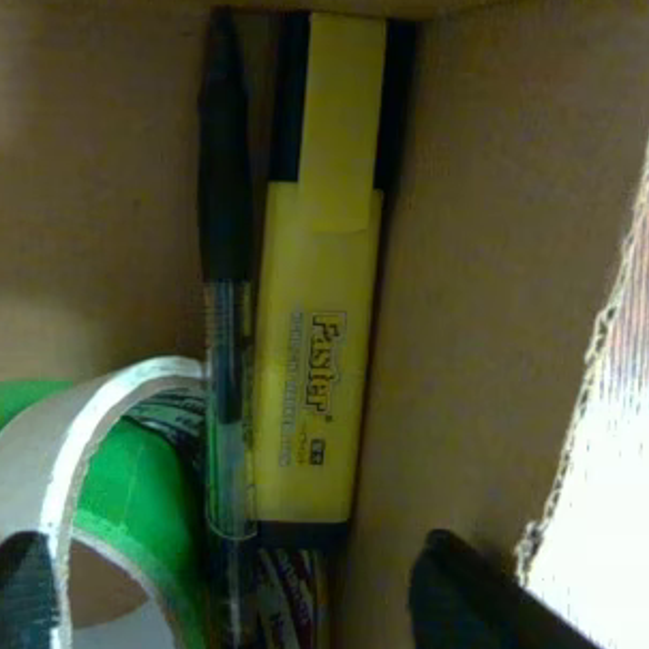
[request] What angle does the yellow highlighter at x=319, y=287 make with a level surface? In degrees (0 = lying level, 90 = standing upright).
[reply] 8°
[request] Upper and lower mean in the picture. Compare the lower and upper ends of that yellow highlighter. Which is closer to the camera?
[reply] upper
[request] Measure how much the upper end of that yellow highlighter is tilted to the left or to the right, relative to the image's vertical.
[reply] right by 6°
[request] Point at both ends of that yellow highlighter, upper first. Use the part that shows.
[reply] x=345, y=15 and x=293, y=548
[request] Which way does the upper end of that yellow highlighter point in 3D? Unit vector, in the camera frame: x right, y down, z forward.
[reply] [0.10, -0.97, -0.22]
